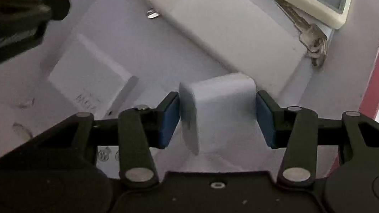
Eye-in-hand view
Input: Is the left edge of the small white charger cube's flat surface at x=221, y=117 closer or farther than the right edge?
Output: closer
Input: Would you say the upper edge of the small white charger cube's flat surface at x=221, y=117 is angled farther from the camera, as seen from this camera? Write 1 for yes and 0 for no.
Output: 0
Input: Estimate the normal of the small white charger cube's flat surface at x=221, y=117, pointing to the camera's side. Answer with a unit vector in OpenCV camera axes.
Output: (0.21, 0.44, -0.87)
